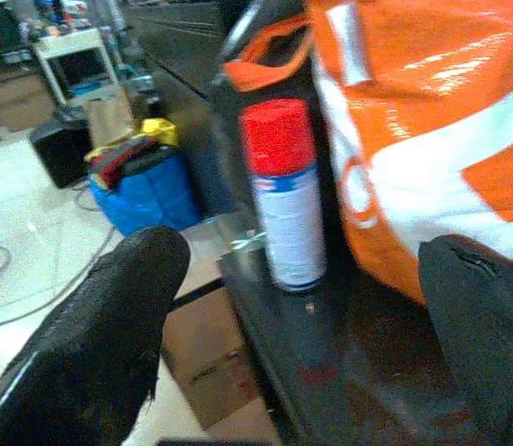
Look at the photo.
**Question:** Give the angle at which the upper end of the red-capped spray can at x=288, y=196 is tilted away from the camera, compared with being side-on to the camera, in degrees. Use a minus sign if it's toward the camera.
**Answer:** -33

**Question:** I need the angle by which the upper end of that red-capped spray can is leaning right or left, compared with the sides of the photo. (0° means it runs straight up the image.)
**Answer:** 10 degrees left.

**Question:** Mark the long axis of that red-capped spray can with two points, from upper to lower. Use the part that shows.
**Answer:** x=270, y=100 and x=304, y=289

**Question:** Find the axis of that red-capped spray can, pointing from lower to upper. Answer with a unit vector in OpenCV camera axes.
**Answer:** (-0.20, -0.81, -0.56)

